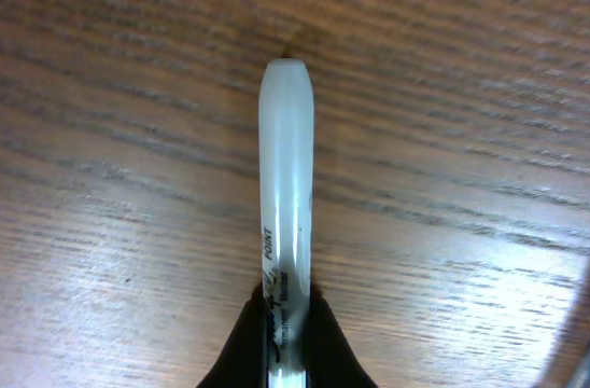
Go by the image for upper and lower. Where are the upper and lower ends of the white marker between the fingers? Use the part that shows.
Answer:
<286, 59> and <285, 387>
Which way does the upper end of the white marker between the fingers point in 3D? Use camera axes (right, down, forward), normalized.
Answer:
(0.01, -0.95, -0.31)
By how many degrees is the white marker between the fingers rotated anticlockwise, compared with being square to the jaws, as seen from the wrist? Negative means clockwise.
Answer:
0
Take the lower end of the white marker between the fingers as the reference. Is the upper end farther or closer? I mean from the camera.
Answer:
Closer
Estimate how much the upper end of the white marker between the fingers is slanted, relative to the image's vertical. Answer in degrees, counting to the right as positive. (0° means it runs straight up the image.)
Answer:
0
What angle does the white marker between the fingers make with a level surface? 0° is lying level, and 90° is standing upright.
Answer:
6°
